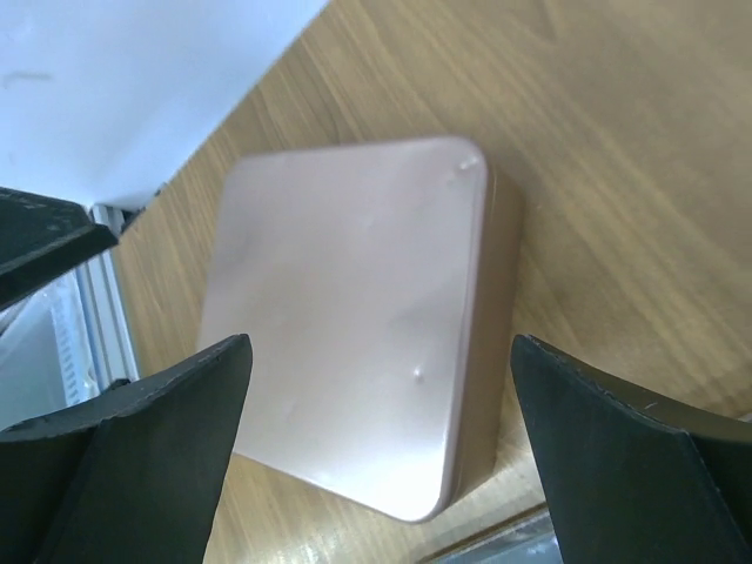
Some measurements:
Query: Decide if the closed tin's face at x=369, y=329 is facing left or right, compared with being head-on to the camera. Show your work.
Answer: Normal (right, down, forward): (-0.52, -0.15, -0.84)
Result: Left.
